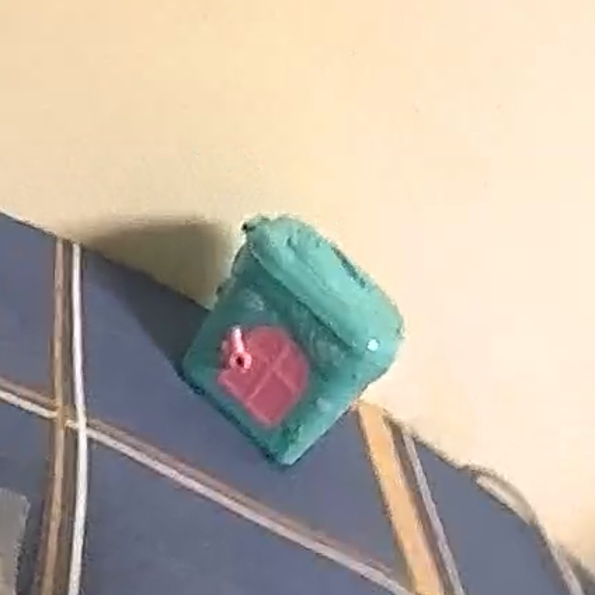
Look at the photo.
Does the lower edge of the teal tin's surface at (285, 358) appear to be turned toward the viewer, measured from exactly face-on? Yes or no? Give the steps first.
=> Normal (right, down, forward): [-0.26, 0.29, -0.92]
Result: No
